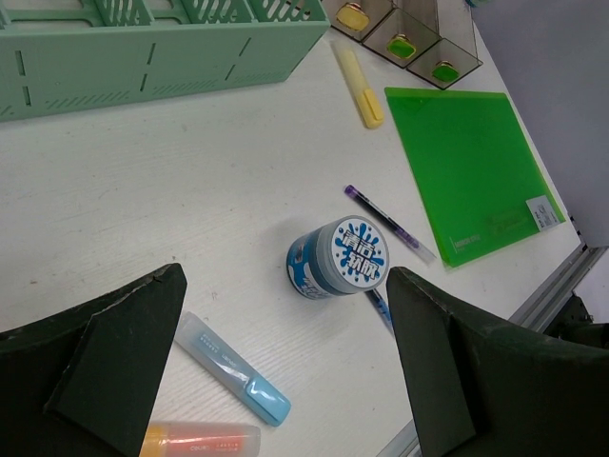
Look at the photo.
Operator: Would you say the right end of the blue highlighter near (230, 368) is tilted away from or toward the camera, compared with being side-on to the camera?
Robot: Away.
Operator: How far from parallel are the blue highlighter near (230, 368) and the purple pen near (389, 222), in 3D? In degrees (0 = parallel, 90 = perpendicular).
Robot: 14°.
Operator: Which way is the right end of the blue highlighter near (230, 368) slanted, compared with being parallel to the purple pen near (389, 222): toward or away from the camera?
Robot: Toward.
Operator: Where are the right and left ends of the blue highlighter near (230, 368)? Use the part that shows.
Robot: (284, 418) and (178, 319)
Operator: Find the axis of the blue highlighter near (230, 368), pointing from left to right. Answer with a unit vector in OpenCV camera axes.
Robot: (0.70, 0.71, 0.11)
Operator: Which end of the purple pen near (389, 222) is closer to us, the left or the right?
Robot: Left.
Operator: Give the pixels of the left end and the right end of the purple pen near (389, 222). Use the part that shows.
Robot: (347, 186) and (432, 260)
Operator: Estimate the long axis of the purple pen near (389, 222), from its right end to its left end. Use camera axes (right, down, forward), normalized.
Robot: (-0.75, -0.58, -0.32)
